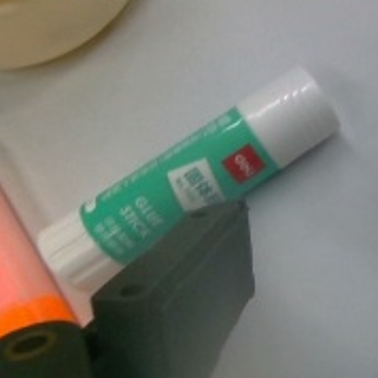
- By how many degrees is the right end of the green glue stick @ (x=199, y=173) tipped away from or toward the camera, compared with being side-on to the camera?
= toward by 10 degrees
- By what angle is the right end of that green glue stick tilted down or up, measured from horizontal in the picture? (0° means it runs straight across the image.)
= up by 32 degrees
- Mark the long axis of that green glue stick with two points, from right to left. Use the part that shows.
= (x=323, y=95) and (x=49, y=268)
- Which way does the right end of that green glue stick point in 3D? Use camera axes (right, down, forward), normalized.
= x=0.81, y=-0.56, z=-0.19
